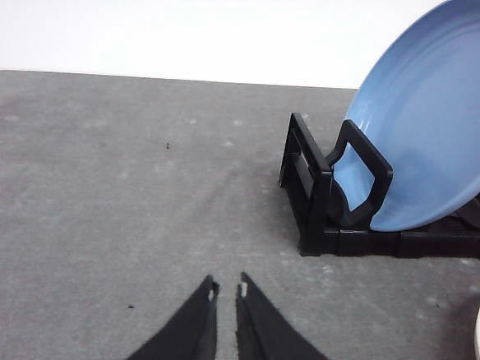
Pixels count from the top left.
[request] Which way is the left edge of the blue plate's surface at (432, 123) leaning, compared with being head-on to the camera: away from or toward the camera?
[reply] Away
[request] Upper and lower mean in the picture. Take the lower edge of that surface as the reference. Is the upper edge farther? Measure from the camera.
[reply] Yep
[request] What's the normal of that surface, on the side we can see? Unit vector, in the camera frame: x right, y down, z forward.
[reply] x=-0.91, y=-0.32, z=-0.27
